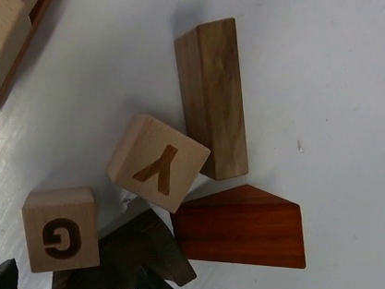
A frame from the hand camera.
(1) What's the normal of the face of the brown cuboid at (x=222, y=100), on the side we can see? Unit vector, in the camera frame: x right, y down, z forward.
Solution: (0.28, 0.10, -0.95)
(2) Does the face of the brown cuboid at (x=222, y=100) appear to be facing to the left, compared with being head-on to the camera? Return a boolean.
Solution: False
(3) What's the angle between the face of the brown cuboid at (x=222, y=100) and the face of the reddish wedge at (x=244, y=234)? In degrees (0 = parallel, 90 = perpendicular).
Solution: 41°.
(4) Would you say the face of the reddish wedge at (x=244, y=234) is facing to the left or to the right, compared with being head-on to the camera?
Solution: Left.
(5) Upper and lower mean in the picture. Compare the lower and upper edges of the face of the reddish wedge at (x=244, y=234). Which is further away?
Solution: Lower.
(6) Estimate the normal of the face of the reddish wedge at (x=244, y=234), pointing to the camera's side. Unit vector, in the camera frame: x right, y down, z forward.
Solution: (-0.41, 0.23, -0.88)
